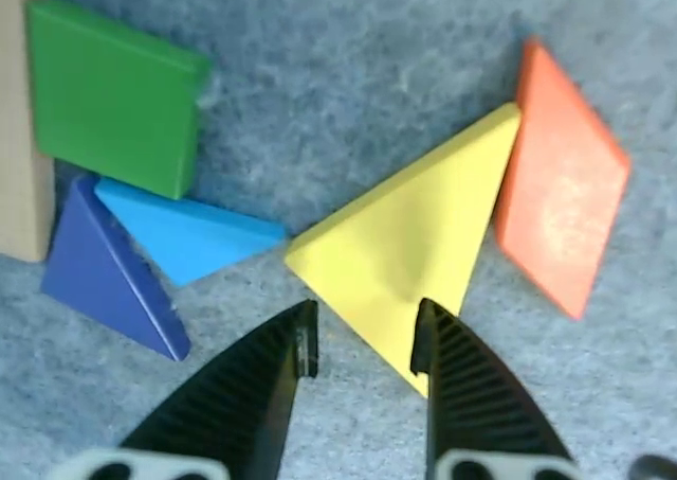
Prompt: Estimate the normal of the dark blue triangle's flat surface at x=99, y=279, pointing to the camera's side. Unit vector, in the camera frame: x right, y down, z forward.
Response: (-0.14, 0.57, -0.81)

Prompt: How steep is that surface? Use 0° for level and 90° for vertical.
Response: 1°

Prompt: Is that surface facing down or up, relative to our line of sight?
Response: Down

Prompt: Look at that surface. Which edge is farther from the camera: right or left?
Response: Left

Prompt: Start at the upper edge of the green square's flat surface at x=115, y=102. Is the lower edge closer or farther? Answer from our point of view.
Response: Farther

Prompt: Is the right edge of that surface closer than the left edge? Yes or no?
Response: Yes

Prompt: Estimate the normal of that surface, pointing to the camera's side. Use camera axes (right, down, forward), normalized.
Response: (-0.16, 0.57, -0.80)

